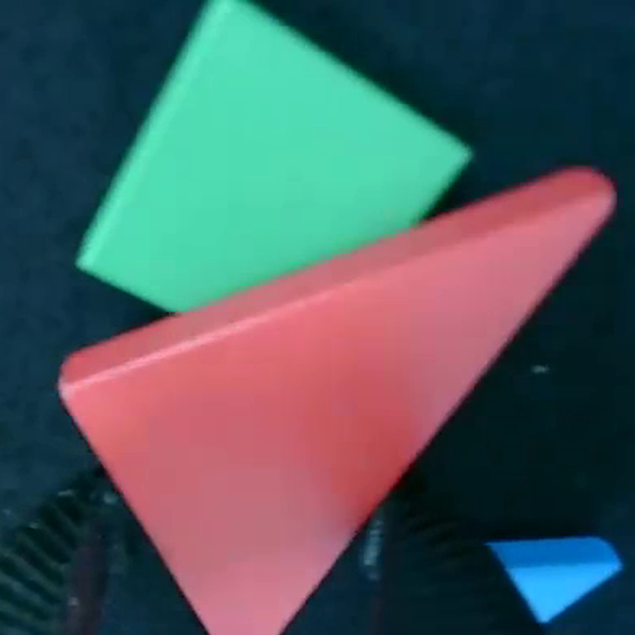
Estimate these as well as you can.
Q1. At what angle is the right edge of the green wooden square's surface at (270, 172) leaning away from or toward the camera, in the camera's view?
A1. away from the camera by 7 degrees

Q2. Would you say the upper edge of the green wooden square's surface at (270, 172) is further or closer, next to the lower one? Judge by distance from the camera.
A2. closer

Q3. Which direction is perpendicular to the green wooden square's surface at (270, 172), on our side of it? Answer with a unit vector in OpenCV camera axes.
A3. x=0.17, y=0.45, z=-0.88

